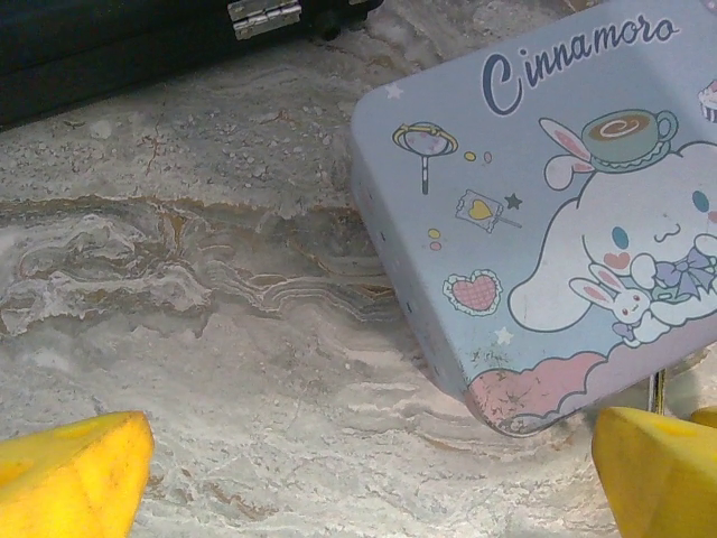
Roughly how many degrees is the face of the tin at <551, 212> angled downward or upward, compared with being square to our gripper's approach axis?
Up by 34 degrees.
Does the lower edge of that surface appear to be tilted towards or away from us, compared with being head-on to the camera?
Towards.
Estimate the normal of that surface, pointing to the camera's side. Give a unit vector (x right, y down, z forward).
[0.05, -0.13, -0.99]
